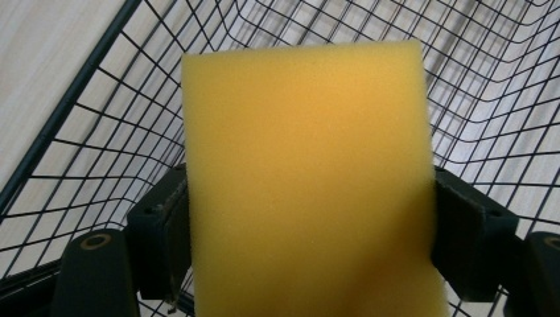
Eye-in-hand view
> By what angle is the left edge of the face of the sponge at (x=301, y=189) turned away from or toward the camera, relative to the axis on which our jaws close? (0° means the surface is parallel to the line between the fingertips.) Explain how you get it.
Normal (right, down, forward): x=0.03, y=0.00, z=-1.00
Line between the fingertips: x=1.00, y=0.00, z=0.00
Result: Toward by 2°.
